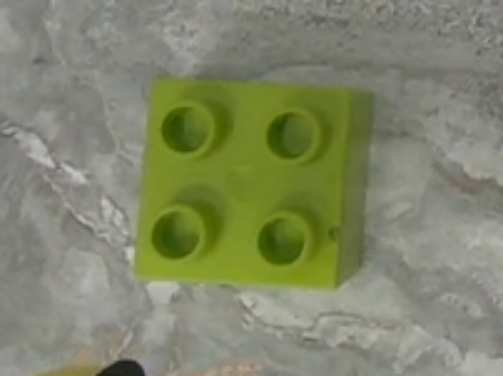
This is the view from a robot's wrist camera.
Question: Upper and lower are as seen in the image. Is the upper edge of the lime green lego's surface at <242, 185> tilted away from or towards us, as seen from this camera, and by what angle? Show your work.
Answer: Normal (right, down, forward): [-0.29, 0.06, -0.96]
Result: 4° towards

